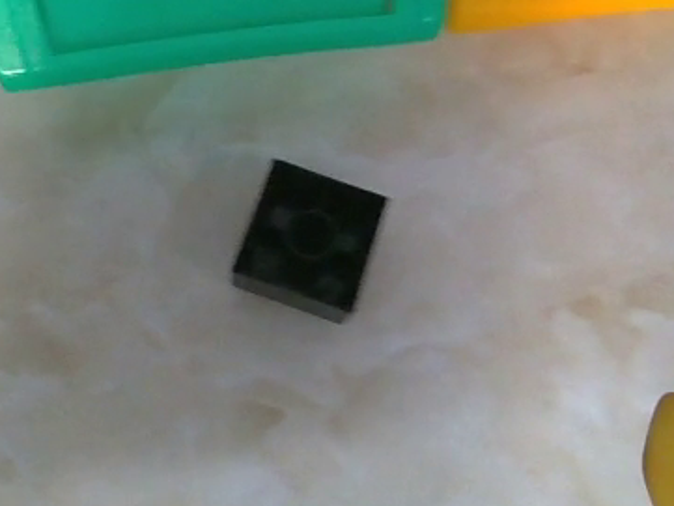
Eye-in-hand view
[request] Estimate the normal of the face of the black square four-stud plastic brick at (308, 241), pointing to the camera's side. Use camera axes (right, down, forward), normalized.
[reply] x=0.13, y=-0.25, z=-0.96
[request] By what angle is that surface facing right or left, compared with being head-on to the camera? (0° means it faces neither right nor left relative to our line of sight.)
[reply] Right by 6°
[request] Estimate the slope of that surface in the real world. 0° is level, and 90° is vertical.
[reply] 0°
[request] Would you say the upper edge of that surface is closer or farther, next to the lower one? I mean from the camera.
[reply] Farther
